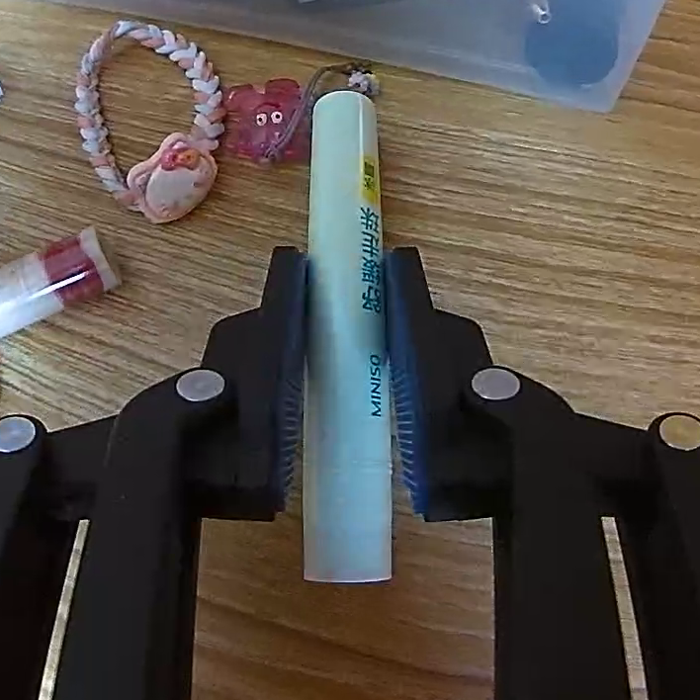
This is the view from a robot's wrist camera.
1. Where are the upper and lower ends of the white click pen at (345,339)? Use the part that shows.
(337,91) and (352,583)
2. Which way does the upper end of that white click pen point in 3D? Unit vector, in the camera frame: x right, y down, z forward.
(-0.03, -0.96, 0.28)
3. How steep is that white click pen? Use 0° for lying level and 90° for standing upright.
2 degrees
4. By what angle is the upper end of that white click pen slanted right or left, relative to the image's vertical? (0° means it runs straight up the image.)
2 degrees left
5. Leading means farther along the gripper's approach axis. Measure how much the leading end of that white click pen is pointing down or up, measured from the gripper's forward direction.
37 degrees up
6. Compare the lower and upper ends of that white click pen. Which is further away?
the upper end
